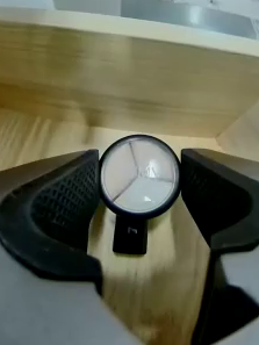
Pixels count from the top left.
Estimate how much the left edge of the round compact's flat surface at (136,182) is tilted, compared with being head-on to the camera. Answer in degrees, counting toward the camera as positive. -1
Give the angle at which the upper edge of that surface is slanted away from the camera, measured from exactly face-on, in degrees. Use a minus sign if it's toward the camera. -3
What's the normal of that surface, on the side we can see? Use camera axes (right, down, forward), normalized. [-0.06, 0.00, -1.00]
